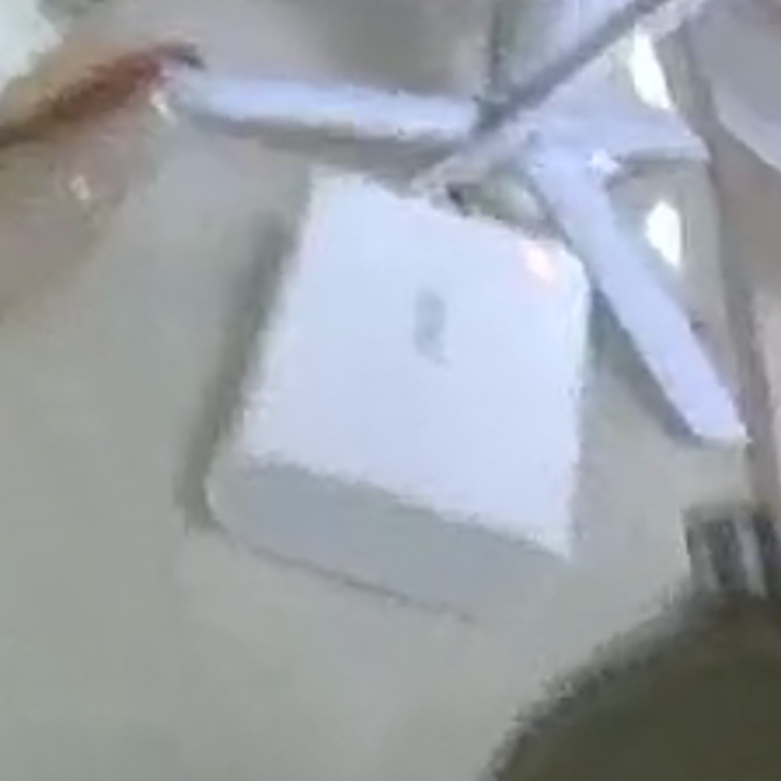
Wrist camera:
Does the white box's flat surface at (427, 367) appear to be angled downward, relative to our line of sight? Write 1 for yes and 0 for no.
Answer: 0
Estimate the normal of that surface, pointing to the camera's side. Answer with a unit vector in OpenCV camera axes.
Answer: (0.28, -0.84, -0.47)
